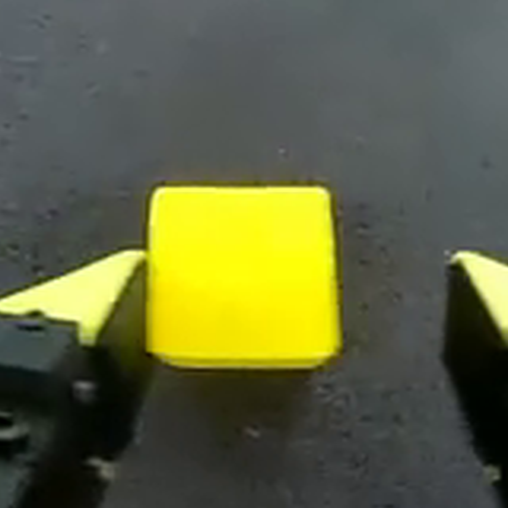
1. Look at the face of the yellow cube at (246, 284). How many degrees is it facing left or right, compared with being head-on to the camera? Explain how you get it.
Normal (right, down, forward): x=-0.04, y=-0.23, z=-0.97
Result: Left by 3°.
